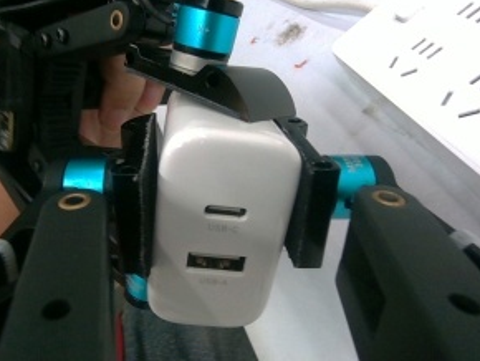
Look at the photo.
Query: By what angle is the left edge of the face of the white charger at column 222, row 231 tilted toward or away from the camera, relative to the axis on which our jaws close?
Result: away by 1 degree
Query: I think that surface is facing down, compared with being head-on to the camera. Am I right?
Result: yes
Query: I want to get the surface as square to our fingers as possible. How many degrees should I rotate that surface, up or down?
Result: turn it up by 4 degrees
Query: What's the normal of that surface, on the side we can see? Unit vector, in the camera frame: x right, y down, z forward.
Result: (0.13, 0.42, -0.90)
